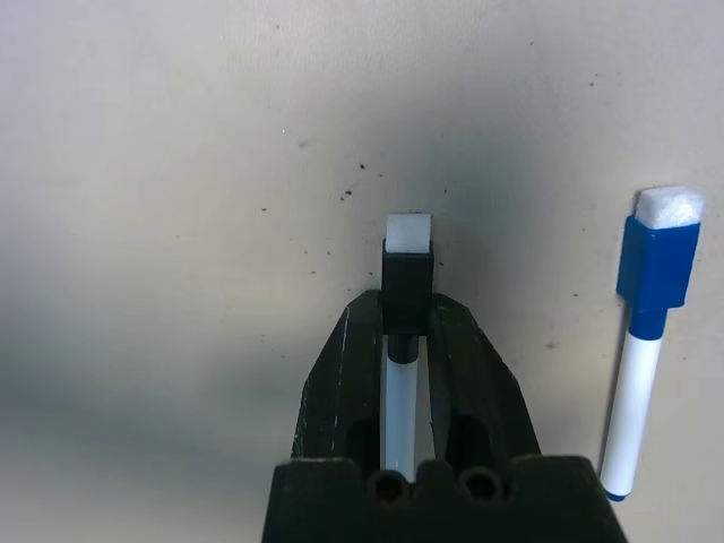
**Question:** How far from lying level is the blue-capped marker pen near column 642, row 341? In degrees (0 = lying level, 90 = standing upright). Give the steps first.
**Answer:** Ends: upper column 671, row 186; lower column 612, row 499
Axis, lower to upper (right, down, forward): (-0.12, -0.89, -0.43)
Up: (0.01, 0.44, -0.90)
Result: 0°

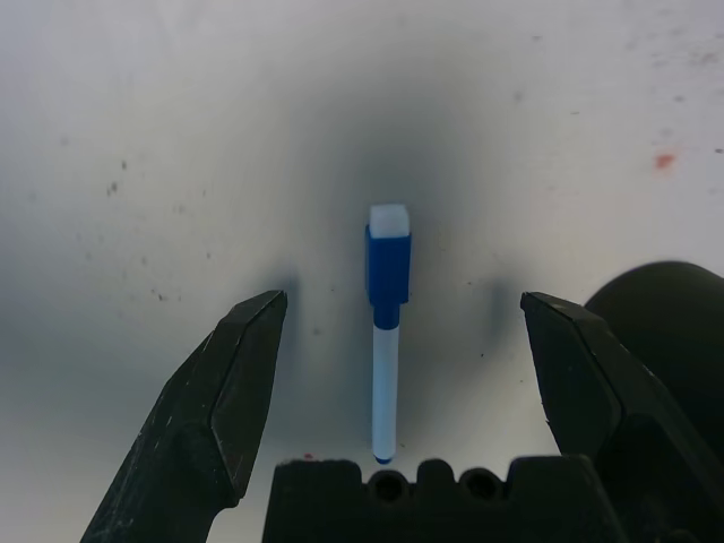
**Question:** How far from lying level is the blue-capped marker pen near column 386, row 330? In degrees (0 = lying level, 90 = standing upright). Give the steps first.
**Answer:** Ends: lower column 382, row 463; upper column 390, row 205
Axis, upper to lower (right, down, forward): (0.00, 0.84, 0.54)
Up: (0.14, 0.48, -0.86)
Result: 3°

